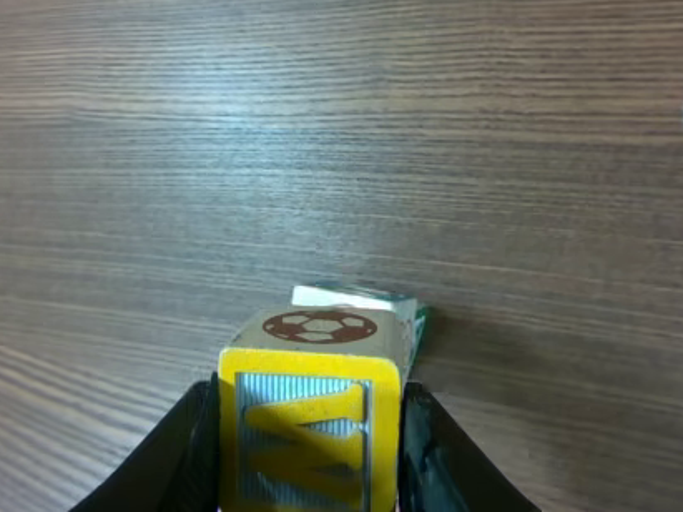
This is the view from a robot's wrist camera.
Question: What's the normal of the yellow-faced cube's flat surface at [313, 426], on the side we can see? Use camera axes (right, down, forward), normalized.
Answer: x=-0.05, y=0.13, z=-0.99

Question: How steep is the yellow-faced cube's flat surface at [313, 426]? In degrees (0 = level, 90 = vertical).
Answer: 18°

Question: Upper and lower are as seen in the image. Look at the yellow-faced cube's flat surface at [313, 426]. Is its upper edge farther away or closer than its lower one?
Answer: Closer

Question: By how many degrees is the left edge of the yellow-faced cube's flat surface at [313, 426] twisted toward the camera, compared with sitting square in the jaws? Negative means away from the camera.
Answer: -6

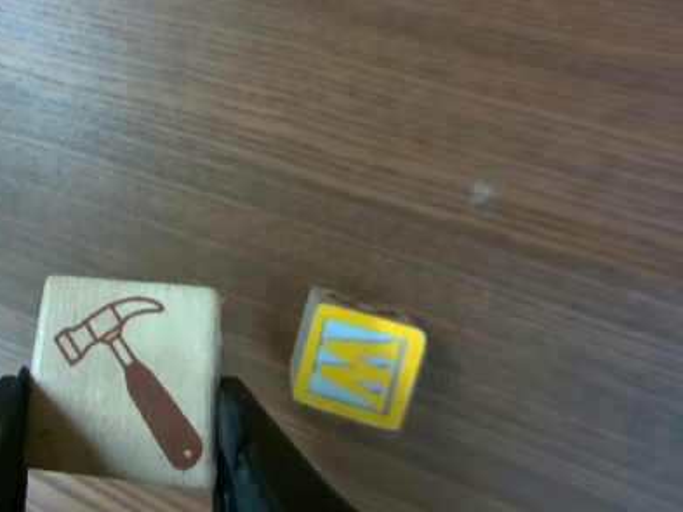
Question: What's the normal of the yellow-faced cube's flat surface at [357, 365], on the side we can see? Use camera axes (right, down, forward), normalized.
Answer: x=0.10, y=0.13, z=-0.99

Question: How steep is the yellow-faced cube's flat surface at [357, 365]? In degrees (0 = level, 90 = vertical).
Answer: 2°

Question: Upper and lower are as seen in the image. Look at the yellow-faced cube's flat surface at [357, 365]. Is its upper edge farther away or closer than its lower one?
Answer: Closer

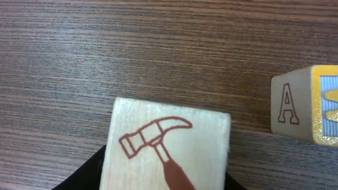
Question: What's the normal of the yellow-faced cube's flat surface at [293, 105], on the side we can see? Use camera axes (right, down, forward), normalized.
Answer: x=-1.00, y=-0.06, z=0.03

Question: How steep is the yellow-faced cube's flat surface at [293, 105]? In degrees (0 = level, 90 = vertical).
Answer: 89°

